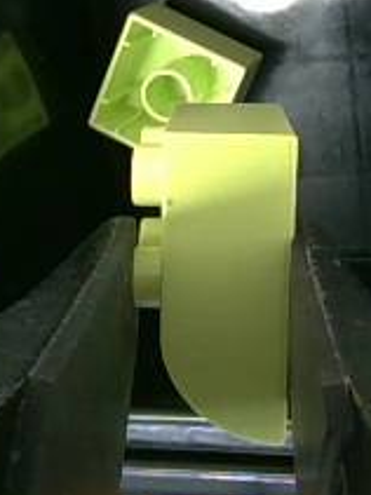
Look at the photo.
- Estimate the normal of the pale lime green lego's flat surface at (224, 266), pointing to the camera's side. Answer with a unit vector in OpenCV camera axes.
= (-0.05, 0.31, -0.95)
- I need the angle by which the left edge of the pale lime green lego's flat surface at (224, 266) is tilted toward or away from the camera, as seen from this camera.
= 0°
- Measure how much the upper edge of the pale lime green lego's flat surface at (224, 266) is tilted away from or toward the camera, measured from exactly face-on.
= 19° toward
